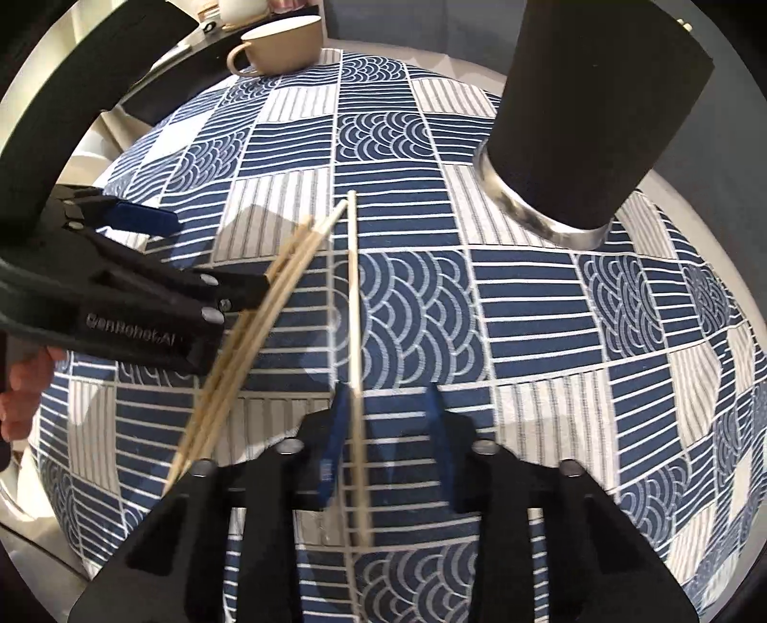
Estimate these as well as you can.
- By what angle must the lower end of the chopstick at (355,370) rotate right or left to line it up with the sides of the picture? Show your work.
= Ends: lower (365,547); upper (353,190)
Result: Turn it 2° left
